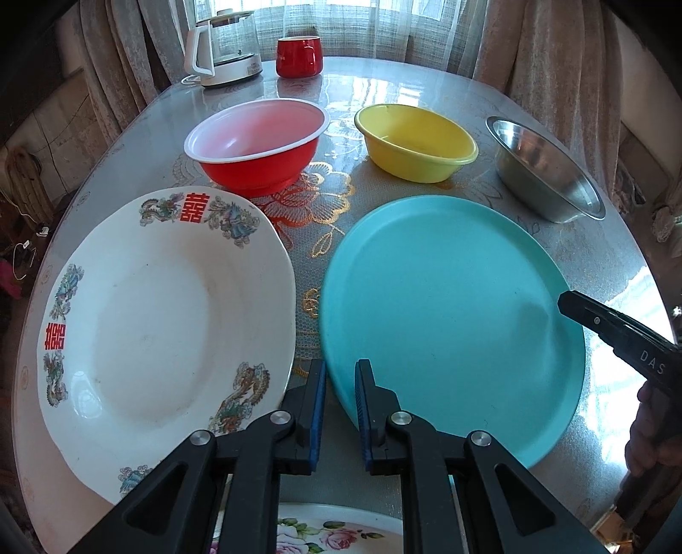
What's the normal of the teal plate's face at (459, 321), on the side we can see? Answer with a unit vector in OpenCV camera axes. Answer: (0.06, -0.51, -0.86)
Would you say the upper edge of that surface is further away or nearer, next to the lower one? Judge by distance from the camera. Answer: Further away.
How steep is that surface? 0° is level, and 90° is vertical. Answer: 0°.
